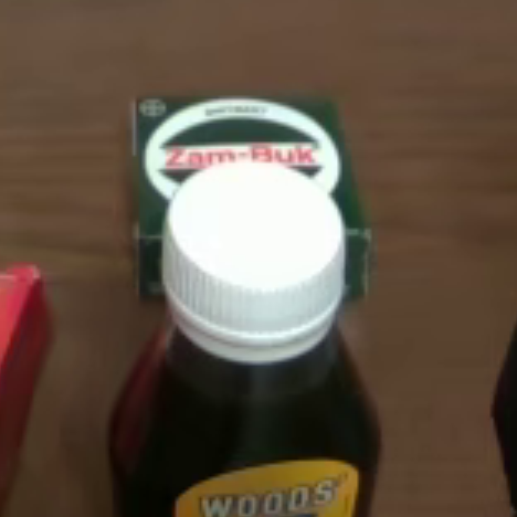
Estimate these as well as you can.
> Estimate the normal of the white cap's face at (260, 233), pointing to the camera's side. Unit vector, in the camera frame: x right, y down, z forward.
[0.08, -0.64, -0.76]
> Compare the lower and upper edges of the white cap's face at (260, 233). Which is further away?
The upper edge.
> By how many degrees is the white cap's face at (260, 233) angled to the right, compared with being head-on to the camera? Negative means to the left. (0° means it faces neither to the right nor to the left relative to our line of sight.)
6
